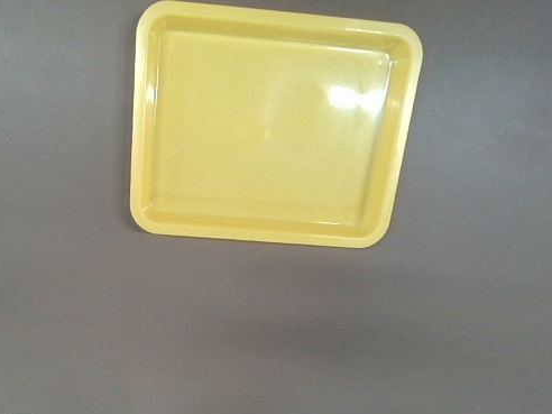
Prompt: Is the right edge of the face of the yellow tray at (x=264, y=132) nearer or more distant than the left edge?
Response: More distant

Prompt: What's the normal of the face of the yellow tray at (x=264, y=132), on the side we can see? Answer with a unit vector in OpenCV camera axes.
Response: [0.21, 0.14, -0.97]

